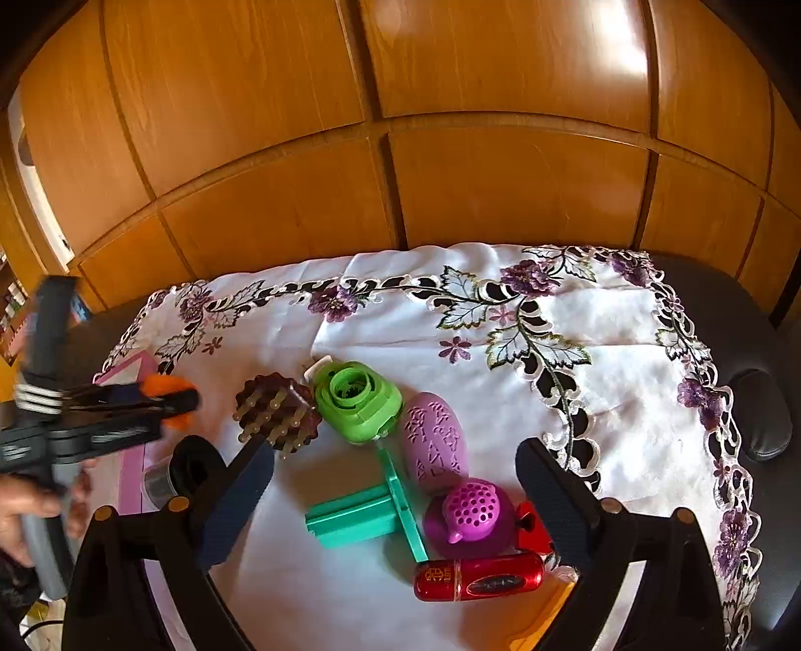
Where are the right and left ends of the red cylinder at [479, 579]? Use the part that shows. [544, 569] and [413, 582]
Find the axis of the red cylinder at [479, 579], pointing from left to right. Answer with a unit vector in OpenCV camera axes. (1.00, -0.04, -0.08)
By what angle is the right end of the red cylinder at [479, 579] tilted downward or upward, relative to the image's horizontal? 5 deg up
